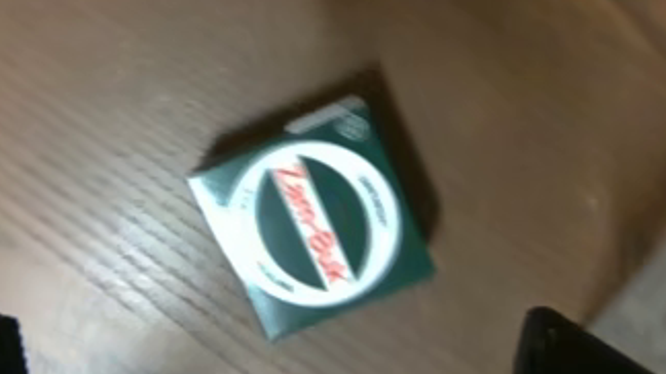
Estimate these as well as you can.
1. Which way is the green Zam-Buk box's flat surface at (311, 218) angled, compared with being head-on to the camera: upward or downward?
Down.
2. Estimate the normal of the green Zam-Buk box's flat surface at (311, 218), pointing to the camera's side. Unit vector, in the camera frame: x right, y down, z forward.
x=0.02, y=0.27, z=-0.96
